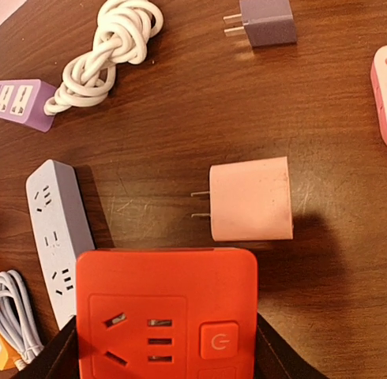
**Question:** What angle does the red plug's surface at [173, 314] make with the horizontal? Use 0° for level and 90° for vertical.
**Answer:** 27°

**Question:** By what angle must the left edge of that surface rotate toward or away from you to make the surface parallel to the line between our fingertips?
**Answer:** turn it 2° toward me

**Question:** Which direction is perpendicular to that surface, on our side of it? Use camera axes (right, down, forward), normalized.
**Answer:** (0.07, -0.19, -0.98)

